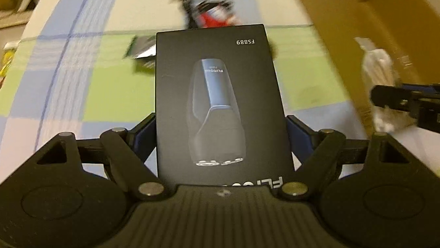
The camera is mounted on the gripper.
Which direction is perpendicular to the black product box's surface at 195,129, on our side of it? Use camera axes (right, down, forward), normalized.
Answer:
(-0.02, -0.23, -0.97)
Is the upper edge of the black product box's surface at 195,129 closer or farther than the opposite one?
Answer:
Farther.
